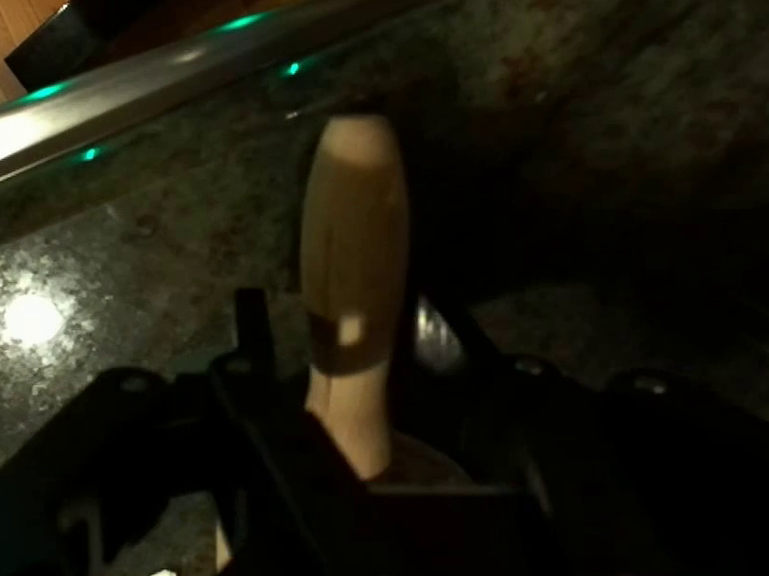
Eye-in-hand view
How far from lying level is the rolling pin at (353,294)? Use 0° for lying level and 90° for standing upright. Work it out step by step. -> Ends: upper (360,115); lower (346,477)
Axis, lower to upper (right, down, forward): [0.05, -0.98, -0.20]
Up: [0.10, 0.29, -0.95]
Result: 5°.
